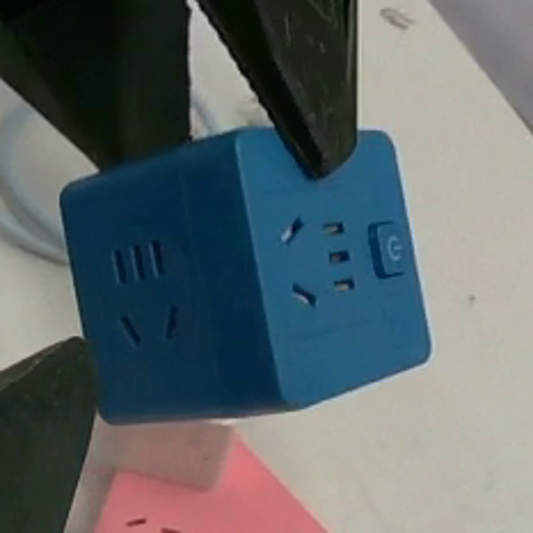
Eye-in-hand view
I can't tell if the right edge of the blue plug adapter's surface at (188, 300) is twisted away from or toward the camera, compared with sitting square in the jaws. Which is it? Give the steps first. Normal (right, down, forward): x=-0.60, y=0.09, z=-0.80
Line between the fingertips: x=0.99, y=0.01, z=-0.11
Result: toward
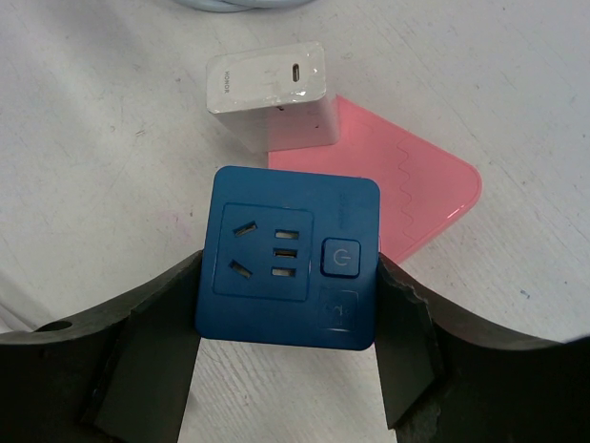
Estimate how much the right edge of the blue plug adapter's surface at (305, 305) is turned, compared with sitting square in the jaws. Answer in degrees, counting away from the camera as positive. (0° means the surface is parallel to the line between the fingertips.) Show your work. Normal (right, down, forward): x=0.01, y=-0.27, z=-0.96
Line between the fingertips: x=1.00, y=0.01, z=-0.03
Result: 2
